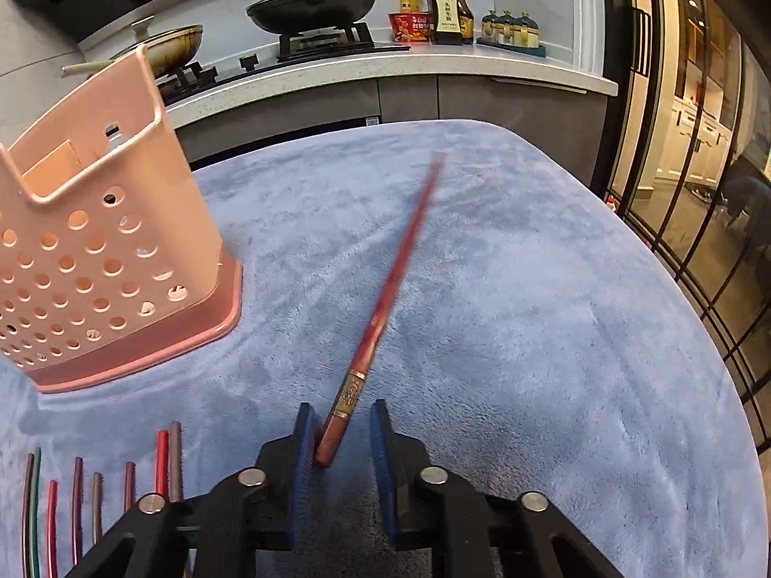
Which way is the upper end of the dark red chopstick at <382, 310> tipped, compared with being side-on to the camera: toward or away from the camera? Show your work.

Ends: upper <440, 154>; lower <318, 465>
Axis, lower to upper (right, down, forward): (0.28, -0.69, 0.66)
Result: away

